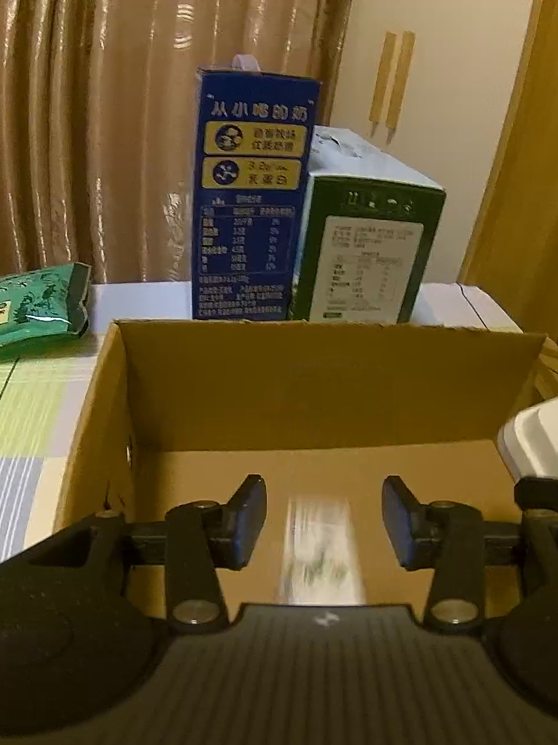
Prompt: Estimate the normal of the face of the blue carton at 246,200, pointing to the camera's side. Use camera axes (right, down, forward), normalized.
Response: (0.22, 0.65, -0.73)

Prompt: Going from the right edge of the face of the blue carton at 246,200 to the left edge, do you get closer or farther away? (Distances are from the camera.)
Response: closer

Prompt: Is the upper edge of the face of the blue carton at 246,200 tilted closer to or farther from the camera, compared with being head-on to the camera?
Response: closer

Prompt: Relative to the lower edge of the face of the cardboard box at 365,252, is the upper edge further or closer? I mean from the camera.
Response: closer

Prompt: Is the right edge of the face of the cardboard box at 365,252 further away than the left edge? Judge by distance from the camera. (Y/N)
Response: Y

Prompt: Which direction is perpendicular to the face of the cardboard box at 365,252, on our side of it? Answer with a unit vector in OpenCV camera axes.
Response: (0.18, 0.64, -0.74)

